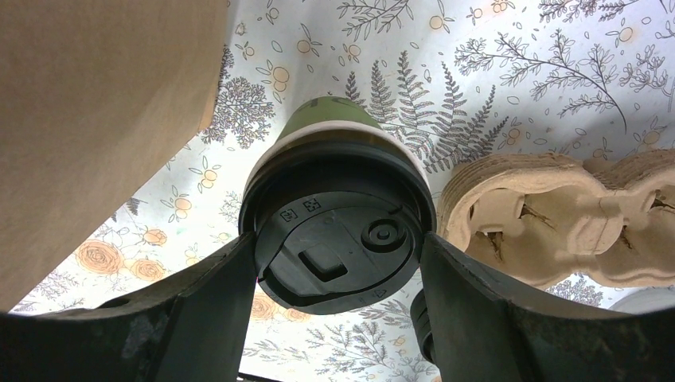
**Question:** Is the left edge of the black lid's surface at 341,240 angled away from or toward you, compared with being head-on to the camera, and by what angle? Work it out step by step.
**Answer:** Normal (right, down, forward): (0.05, 0.57, -0.82)
Result: 4° toward

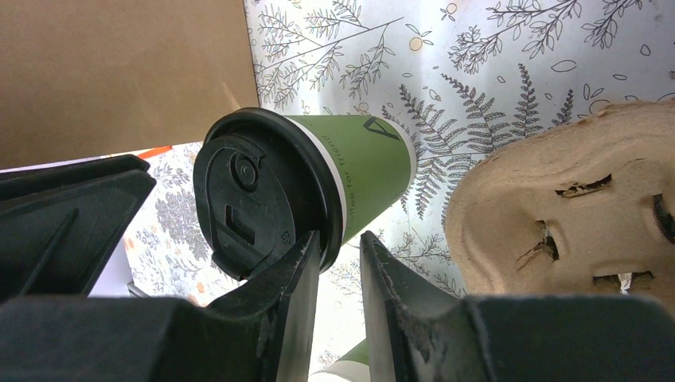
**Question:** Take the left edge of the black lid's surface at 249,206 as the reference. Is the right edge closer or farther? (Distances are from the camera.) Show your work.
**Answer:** Normal (right, down, forward): (-0.58, 0.30, -0.76)
Result: closer

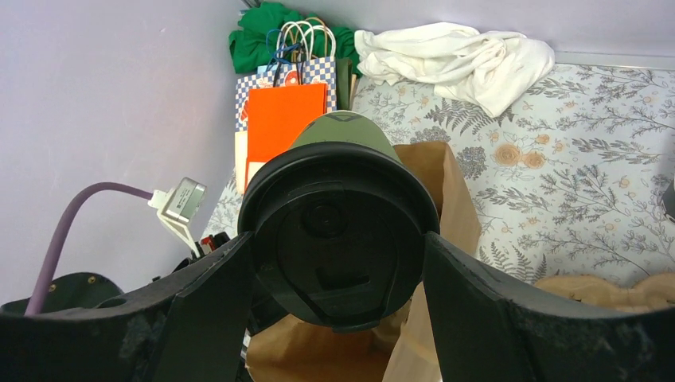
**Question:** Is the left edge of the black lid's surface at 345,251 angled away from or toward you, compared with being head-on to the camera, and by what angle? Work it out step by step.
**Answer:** Normal (right, down, forward): (-0.03, 0.47, -0.88)
Result: 1° away

